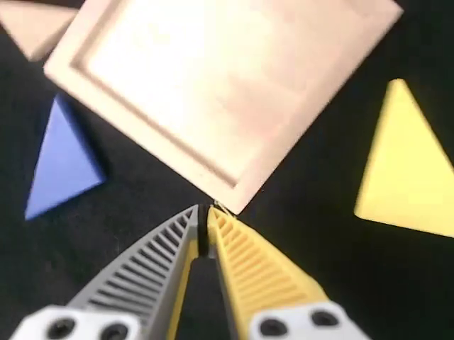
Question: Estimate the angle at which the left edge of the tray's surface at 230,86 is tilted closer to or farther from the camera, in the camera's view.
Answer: 1° farther.

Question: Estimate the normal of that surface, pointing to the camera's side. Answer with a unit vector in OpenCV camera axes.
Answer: [-0.03, 0.11, -0.99]

